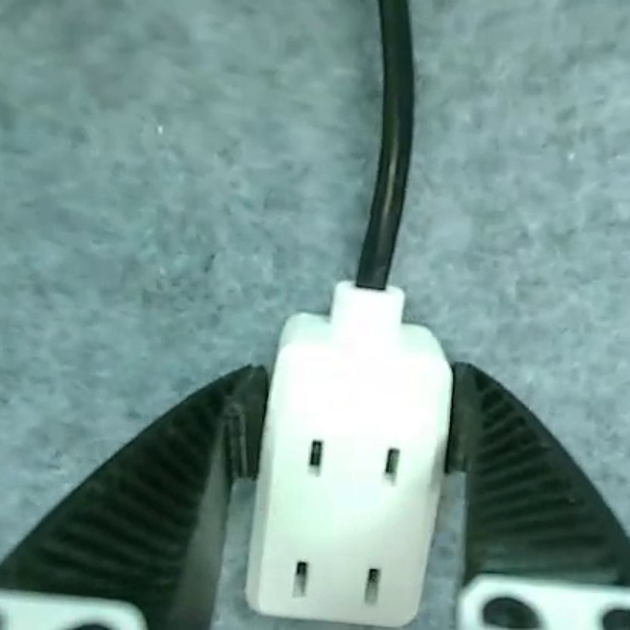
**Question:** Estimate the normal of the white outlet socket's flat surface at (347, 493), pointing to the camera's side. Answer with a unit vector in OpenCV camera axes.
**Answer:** [-0.05, 0.22, -0.97]

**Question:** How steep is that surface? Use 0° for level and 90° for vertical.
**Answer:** 8°.

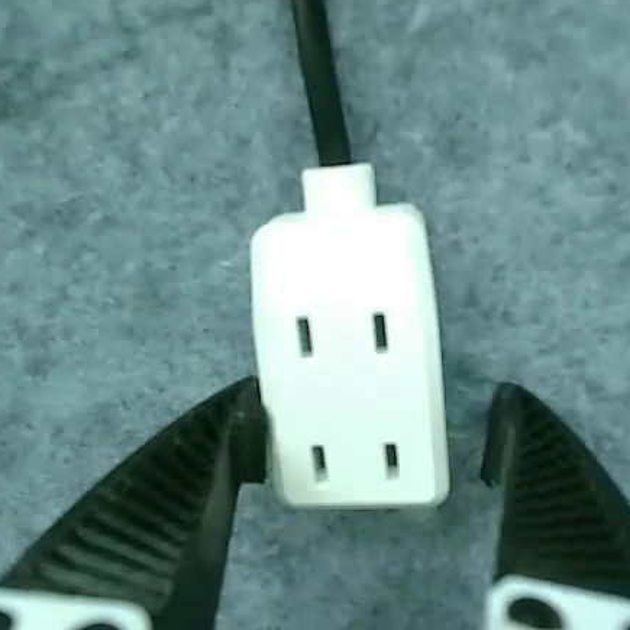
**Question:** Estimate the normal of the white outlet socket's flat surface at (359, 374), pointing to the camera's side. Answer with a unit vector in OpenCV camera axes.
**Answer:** [-0.10, 0.30, -0.95]

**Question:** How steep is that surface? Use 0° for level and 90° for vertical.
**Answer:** 9°.

